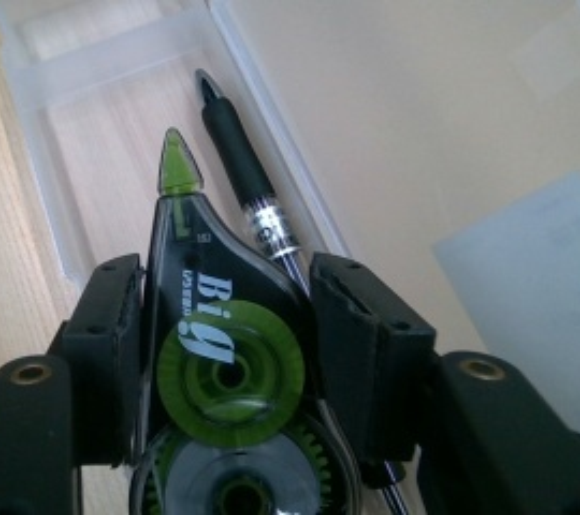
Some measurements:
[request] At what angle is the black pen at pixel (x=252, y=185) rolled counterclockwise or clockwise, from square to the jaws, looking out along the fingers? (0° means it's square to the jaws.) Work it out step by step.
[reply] Ends: upper (x=196, y=70); lower (x=305, y=296)
Axis, lower to upper (right, down, forward): (-0.42, -0.89, 0.16)
Fingers: (-0.21, -0.30, 0.93)
Result: Counterclockwise by 26 degrees.
